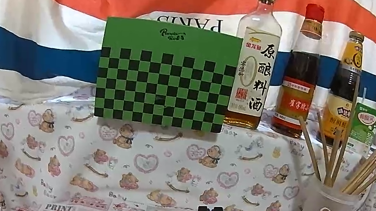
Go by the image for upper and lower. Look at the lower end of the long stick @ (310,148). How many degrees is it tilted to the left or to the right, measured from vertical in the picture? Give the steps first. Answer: Ends: lower (319,181); upper (300,116)
Result: 16 deg to the right
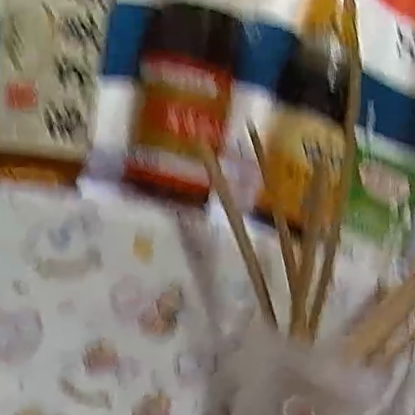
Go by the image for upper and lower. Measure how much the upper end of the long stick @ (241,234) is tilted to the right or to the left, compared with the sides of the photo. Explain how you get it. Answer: Ends: upper (201,144); lower (273,327)
Result: 21 deg to the left
